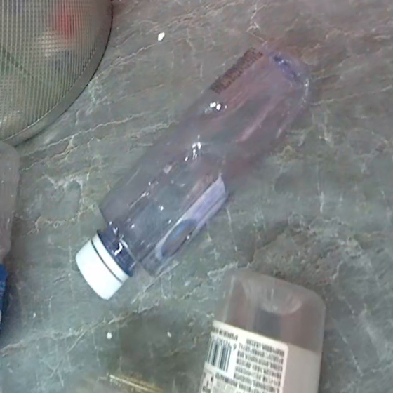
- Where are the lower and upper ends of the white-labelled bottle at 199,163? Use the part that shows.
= 91,286 and 293,55
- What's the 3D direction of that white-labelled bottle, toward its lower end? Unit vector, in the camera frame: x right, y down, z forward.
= (-0.70, 0.71, -0.02)
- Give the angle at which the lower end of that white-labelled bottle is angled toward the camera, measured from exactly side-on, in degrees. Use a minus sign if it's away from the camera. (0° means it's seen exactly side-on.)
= 4
